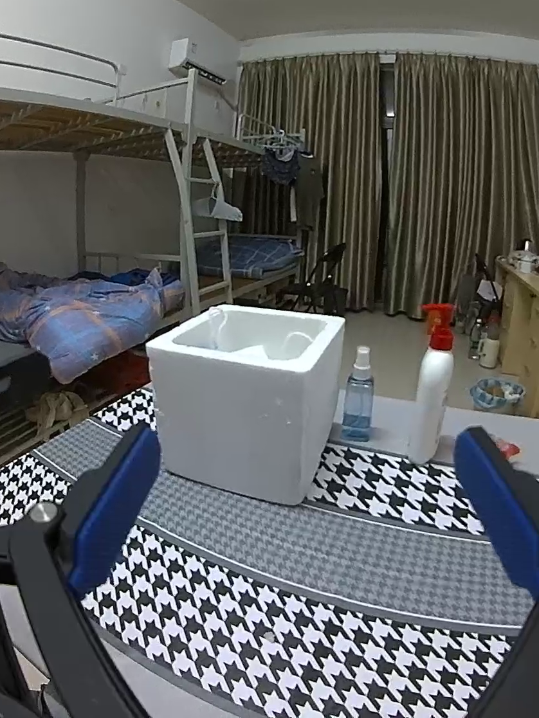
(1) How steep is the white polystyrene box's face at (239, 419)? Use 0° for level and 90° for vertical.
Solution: 90°
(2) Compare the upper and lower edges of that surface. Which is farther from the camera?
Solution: lower
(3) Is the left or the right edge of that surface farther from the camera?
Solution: left
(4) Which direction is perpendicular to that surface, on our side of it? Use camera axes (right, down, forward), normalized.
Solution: [-0.35, 0.35, -0.87]
